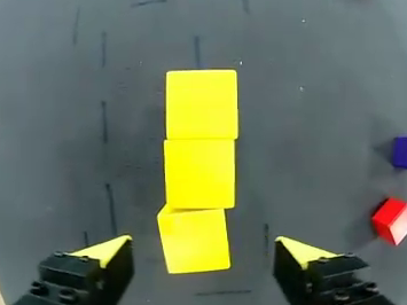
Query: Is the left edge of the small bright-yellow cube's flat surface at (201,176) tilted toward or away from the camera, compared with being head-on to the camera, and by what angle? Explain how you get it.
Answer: Normal (right, down, forward): x=0.01, y=0.03, z=-1.00
Result: 0 degrees
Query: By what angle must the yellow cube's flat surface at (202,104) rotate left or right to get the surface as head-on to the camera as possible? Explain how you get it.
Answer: Normal (right, down, forward): x=0.01, y=0.03, z=-1.00
Result: turn it left by 1 degree
